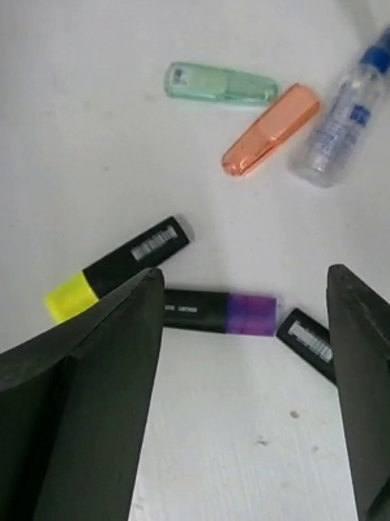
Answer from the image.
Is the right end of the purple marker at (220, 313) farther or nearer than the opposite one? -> nearer
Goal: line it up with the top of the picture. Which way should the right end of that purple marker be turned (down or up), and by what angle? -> turn it 7 degrees up
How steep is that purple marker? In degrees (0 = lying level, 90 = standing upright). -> 1 degree
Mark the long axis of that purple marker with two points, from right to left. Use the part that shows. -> (278, 320) and (162, 307)
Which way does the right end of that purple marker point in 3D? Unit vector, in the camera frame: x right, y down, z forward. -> x=0.97, y=0.11, z=-0.22
